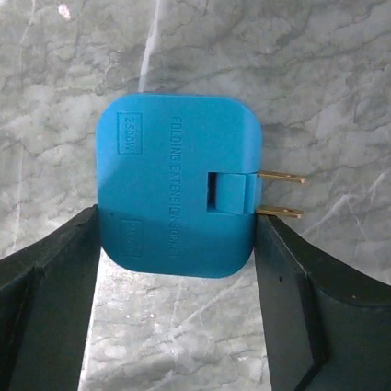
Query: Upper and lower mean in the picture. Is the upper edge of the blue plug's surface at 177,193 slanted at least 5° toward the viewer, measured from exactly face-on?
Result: Yes
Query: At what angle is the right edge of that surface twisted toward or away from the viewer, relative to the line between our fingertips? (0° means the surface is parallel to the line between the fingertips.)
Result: Toward by 6°
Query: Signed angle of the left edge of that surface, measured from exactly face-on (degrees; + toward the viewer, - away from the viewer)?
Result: -9
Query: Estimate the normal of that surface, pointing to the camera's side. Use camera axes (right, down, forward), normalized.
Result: [-0.11, 0.23, -0.97]
